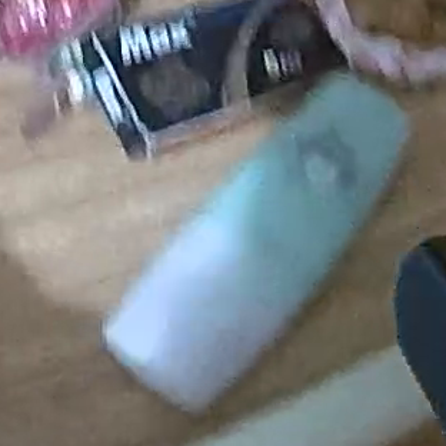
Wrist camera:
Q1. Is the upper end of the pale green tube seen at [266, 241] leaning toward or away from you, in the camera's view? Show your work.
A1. Ends: upper [384, 91]; lower [141, 384]
Axis, lower to upper (right, down, forward): x=0.59, y=-0.67, z=0.45
Result: Away

